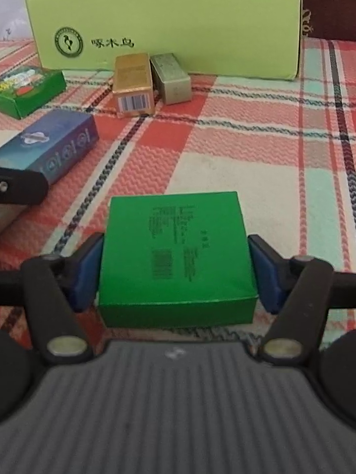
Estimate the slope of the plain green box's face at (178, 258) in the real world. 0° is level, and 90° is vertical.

3 degrees

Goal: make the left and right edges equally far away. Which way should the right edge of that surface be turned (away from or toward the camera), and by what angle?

turn it 2 degrees away from the camera

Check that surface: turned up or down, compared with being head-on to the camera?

up

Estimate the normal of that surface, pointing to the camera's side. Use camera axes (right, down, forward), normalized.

[-0.03, -0.62, -0.78]

